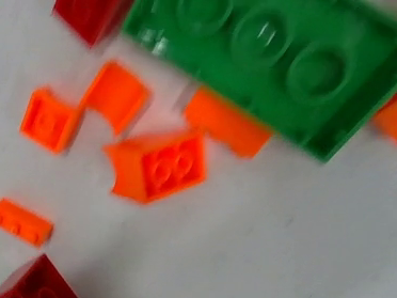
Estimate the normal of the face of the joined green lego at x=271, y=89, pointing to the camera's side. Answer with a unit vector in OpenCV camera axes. x=-0.12, y=0.24, z=-0.96
